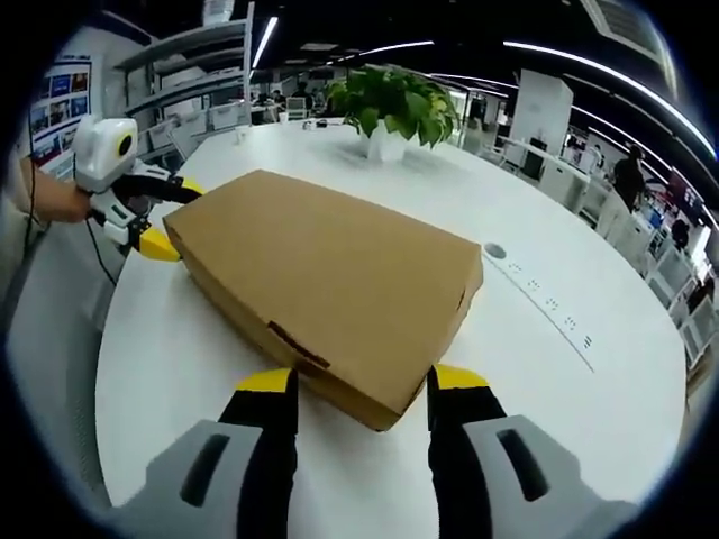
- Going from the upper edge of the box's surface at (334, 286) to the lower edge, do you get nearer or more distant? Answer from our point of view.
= Nearer
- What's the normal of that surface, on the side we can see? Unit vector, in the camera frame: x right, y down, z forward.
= (0.03, -0.72, -0.69)
